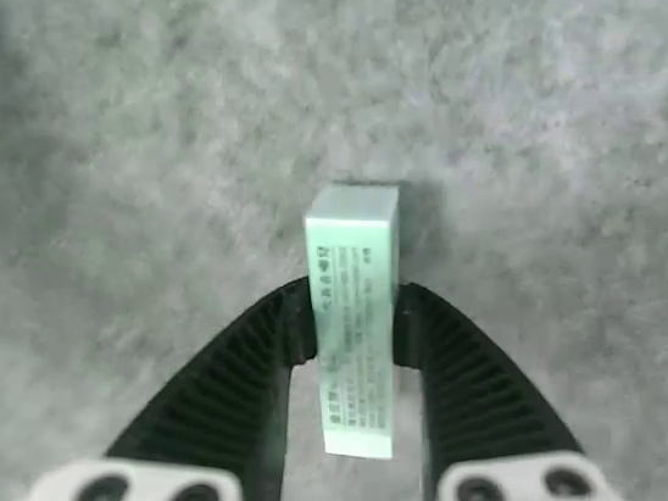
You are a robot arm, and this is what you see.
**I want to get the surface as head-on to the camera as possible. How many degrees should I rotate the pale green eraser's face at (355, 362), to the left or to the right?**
Turn it 13 deg right.

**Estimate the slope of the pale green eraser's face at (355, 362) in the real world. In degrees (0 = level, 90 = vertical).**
5 deg.

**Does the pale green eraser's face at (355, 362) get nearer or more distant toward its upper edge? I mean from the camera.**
Nearer.

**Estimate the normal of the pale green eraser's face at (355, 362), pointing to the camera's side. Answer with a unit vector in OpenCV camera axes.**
(-0.21, 0.51, -0.83)

